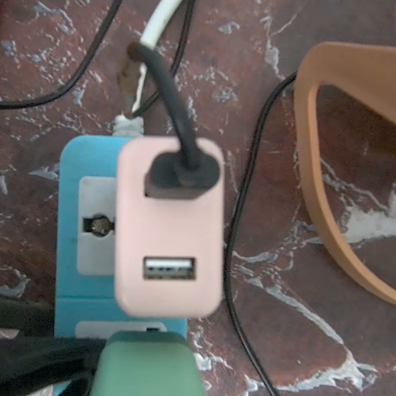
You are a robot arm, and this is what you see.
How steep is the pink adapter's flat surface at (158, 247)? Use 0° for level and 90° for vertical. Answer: 1°.
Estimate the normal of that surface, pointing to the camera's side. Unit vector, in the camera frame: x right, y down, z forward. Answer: x=0.21, y=-0.08, z=-0.97
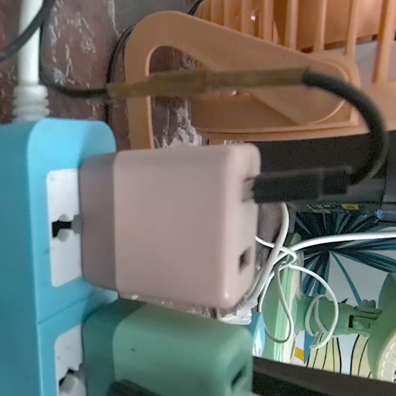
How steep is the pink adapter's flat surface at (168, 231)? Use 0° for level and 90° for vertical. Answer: 88°.
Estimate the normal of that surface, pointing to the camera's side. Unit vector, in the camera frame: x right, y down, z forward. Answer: x=-0.27, y=0.10, z=-0.96
